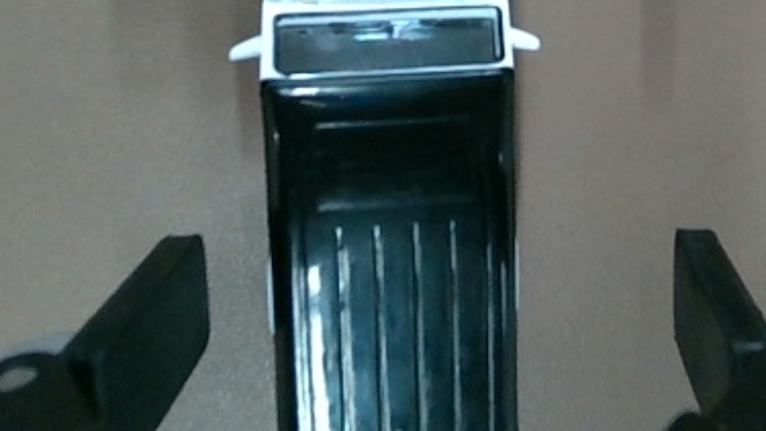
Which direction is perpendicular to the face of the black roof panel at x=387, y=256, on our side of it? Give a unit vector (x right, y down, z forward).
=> (0.01, 0.36, -0.93)
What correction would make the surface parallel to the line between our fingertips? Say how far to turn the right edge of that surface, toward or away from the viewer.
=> turn it toward the viewer by 8°
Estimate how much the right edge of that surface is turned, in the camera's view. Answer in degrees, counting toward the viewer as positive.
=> -1
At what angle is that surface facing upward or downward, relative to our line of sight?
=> down by 24°
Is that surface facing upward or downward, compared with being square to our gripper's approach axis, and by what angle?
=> up by 2°
